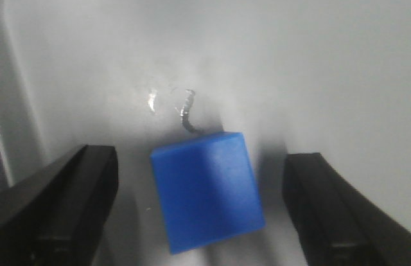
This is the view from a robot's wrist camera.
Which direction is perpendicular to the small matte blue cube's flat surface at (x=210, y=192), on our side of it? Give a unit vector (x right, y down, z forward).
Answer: x=0.14, y=-0.03, z=-0.99
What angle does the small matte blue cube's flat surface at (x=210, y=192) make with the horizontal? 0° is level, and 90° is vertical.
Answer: 4°.
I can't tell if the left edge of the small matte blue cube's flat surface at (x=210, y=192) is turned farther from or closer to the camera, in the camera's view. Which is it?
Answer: Closer.
